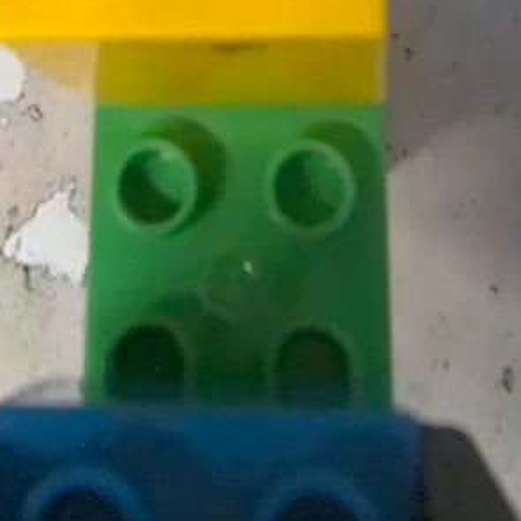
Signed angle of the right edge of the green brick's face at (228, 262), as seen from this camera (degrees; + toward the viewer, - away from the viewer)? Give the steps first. Normal (right, down, forward): x=0.03, y=0.23, z=-0.97
Result: 0
